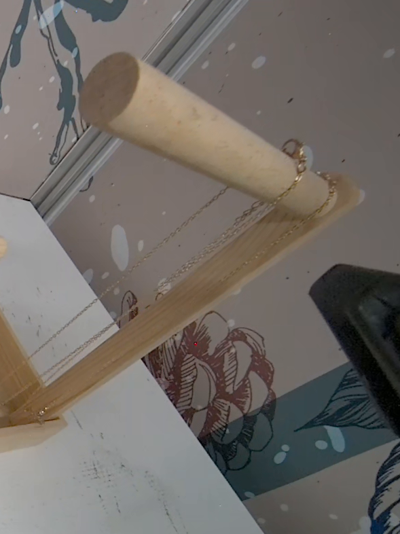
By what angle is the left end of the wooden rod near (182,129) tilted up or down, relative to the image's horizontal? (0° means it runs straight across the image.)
30° up.

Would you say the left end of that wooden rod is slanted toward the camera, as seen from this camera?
Yes.

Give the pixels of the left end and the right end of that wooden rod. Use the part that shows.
(88,75) and (286,188)

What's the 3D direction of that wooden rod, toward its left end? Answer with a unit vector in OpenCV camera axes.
[-0.34, -0.11, -0.93]

